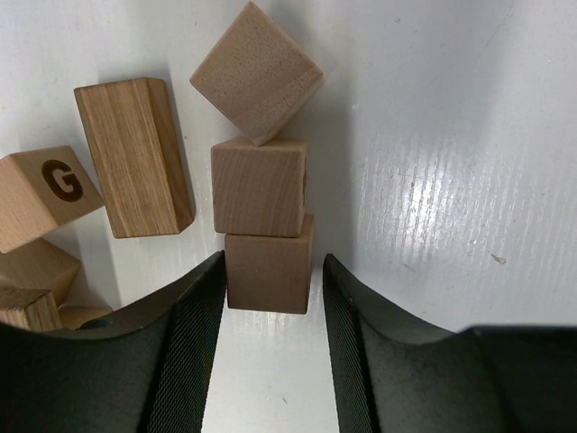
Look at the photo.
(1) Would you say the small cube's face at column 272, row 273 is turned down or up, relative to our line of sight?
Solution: down
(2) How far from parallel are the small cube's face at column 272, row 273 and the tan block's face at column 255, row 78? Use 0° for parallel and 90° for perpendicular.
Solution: 2 deg
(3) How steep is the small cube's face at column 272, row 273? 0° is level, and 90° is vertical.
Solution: 1 deg
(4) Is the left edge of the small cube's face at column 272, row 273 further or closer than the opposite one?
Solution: further
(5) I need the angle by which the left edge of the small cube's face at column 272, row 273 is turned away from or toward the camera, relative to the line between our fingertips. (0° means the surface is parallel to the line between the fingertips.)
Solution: 7 deg away from the camera
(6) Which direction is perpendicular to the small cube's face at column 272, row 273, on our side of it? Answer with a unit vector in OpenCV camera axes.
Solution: [-0.12, 0.32, -0.94]
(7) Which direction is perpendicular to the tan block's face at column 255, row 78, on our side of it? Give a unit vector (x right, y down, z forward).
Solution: [-0.11, 0.29, -0.95]
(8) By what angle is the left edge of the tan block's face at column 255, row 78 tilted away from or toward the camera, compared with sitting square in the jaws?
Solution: 6 deg away from the camera
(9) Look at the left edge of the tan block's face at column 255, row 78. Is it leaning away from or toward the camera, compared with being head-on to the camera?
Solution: away from the camera
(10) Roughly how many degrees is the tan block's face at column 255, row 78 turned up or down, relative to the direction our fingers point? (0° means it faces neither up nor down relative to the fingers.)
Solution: 33 deg up
